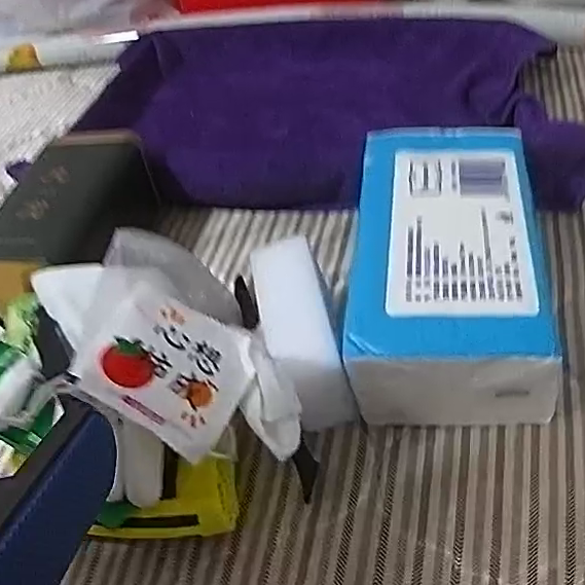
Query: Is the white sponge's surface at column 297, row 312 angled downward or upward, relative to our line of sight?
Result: Upward
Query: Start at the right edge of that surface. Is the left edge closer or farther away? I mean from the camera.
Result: Farther away
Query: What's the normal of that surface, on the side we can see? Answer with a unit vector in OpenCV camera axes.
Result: x=-0.25, y=-0.58, z=-0.77
